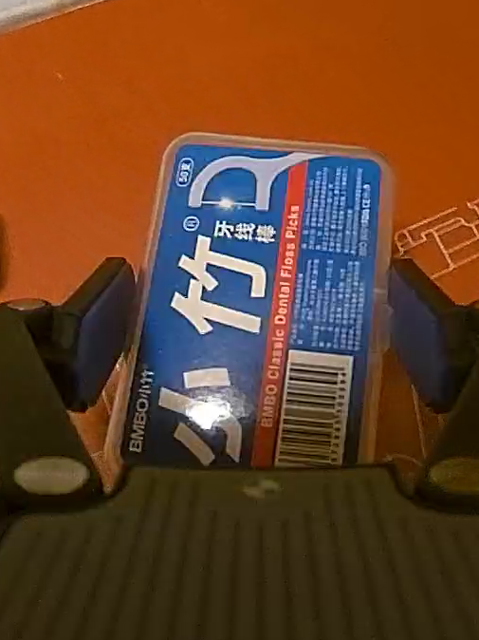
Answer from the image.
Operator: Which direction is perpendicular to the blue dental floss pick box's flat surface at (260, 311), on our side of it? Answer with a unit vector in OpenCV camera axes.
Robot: (-0.08, -0.23, -0.97)
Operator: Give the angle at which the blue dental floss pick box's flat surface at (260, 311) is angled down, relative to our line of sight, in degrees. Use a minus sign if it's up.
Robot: -14
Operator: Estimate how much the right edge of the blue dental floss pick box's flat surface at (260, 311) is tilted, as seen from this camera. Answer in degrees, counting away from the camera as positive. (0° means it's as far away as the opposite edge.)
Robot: -3
